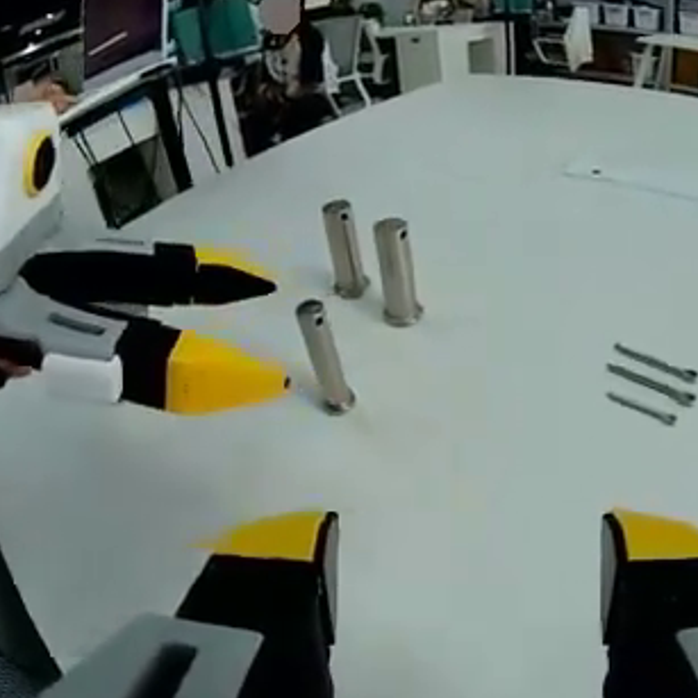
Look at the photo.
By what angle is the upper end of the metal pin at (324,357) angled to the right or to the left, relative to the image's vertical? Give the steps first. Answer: Ends: upper (307,300); lower (342,413)
Result: 17° left
